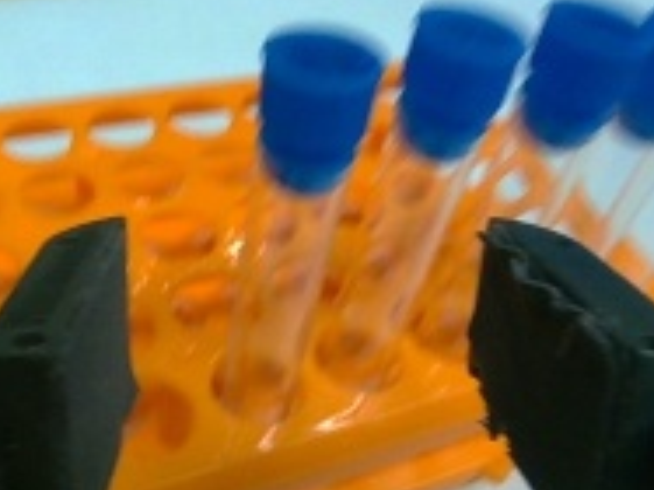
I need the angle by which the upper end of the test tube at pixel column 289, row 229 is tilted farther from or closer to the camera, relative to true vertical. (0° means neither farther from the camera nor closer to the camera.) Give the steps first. Ends: upper column 326, row 30; lower column 254, row 423
Axis, lower to upper (right, down, forward): (0.16, -0.68, -0.71)
Up: (0.19, -0.73, -0.65)
Result: Closer by 4 degrees
